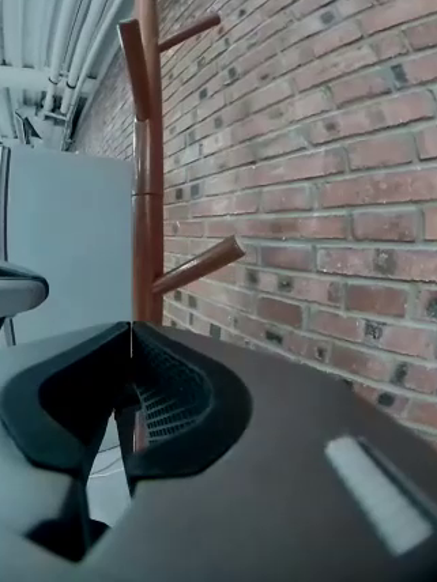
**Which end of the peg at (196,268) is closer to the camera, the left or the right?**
Right

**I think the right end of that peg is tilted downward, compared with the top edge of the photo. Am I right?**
No

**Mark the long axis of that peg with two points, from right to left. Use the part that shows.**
(240,244) and (152,290)

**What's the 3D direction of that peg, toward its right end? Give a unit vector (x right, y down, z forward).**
(0.82, -0.35, -0.46)

